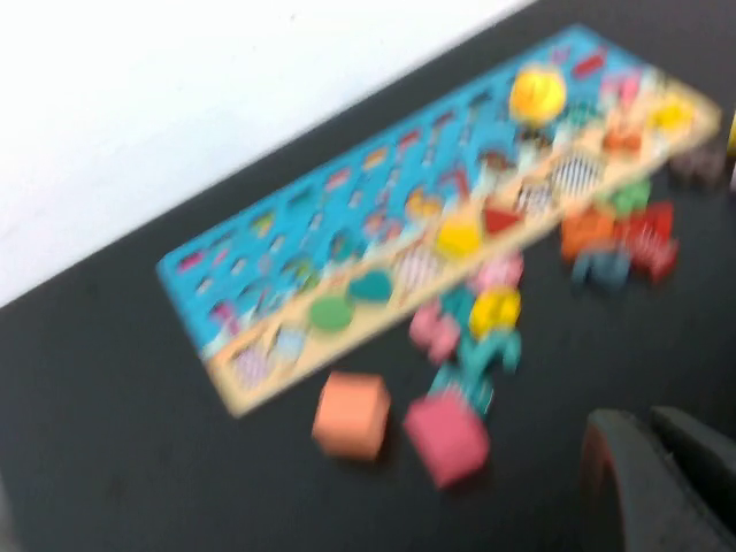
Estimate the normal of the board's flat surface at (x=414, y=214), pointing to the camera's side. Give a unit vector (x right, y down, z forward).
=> x=-0.22, y=-0.62, z=-0.76
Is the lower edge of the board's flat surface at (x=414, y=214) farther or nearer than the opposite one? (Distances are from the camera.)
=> Nearer.
